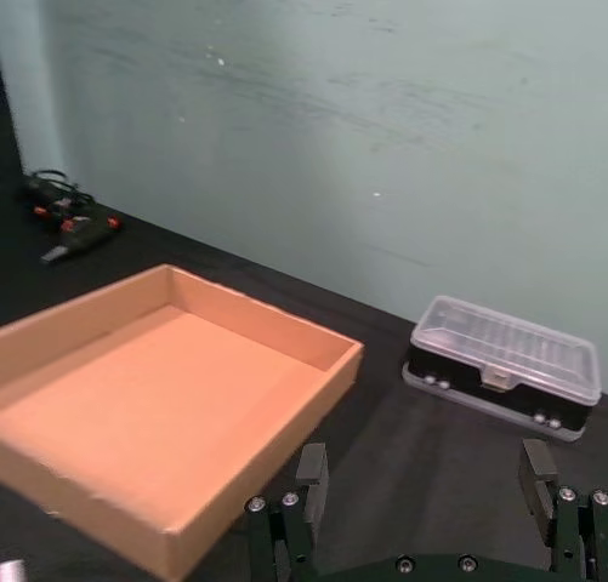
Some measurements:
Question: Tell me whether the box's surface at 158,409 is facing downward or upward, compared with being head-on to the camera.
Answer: upward

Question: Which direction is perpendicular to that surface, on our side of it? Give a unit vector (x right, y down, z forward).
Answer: [0.12, -0.87, -0.47]

